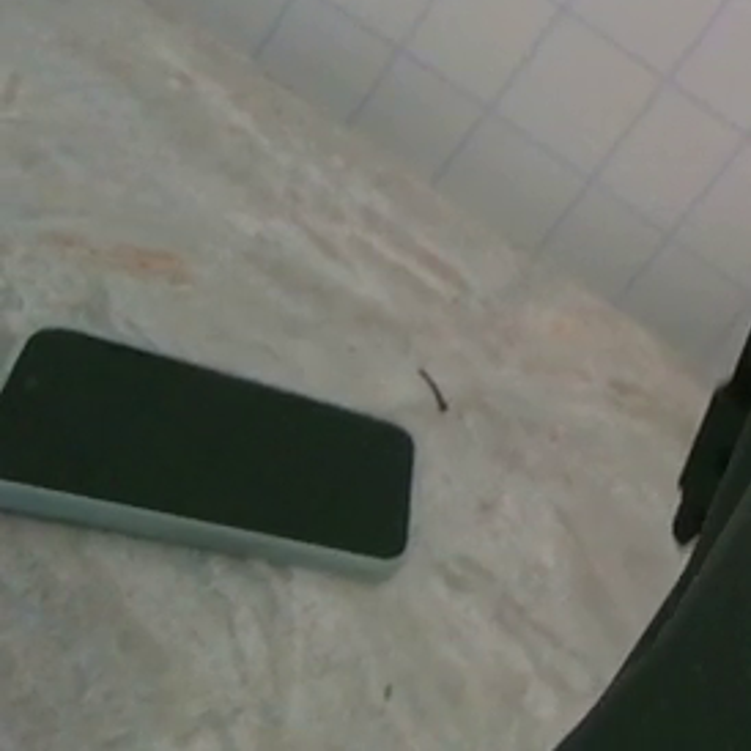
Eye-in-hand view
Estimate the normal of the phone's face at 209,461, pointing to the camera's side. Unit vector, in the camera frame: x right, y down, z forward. (0.43, -0.62, -0.65)
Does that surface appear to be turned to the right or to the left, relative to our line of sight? to the right
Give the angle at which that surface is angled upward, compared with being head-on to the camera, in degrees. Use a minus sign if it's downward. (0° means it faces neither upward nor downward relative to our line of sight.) 38
